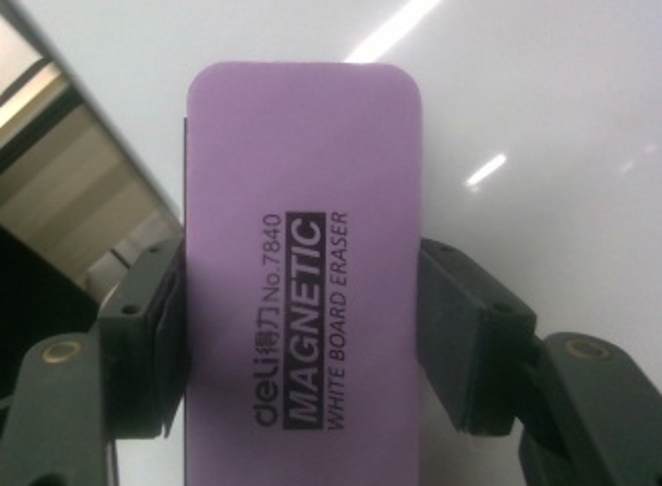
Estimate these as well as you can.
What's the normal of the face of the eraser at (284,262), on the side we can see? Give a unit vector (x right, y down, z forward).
x=0.08, y=0.02, z=-1.00

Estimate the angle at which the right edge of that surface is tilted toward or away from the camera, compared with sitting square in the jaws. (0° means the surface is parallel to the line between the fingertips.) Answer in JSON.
{"direction": "toward", "degrees": 5}

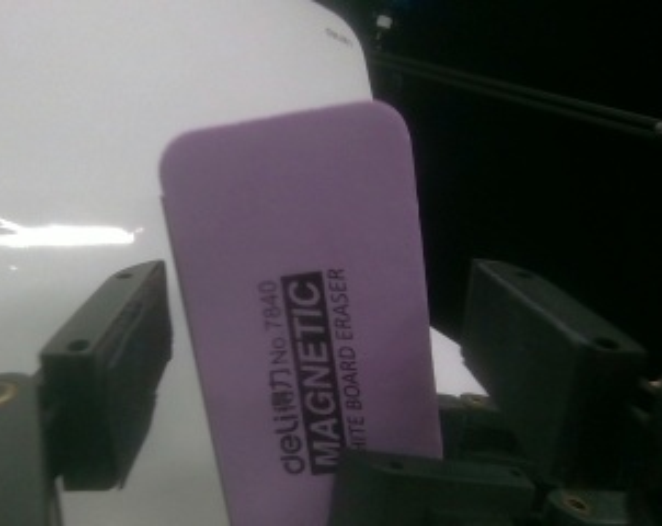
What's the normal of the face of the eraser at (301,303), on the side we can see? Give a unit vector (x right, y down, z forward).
x=0.19, y=0.17, z=-0.97

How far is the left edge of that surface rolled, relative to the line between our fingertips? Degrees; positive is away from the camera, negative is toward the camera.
-4

